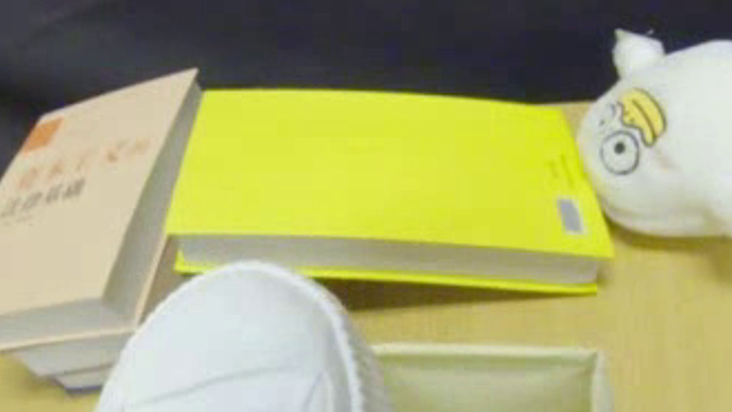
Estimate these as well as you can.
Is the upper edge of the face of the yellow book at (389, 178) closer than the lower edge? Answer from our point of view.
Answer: no
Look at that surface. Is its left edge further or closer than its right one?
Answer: closer
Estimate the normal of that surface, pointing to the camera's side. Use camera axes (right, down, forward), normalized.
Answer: [0.09, -0.73, -0.67]
